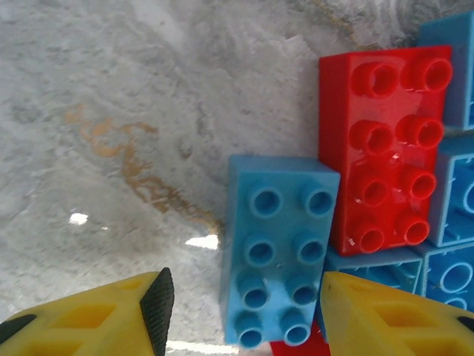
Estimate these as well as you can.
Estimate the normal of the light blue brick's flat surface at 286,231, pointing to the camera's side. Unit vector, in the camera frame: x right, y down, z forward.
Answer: [0.12, 0.28, -0.95]
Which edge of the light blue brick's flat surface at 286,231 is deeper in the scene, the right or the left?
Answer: right
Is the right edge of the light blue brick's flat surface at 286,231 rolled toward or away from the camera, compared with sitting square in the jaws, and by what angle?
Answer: away by 8 degrees
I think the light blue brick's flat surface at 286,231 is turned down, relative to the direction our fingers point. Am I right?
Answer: nope
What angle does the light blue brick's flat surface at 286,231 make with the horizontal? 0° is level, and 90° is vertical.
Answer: 3 degrees
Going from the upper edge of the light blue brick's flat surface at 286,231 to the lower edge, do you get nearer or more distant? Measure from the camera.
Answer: more distant
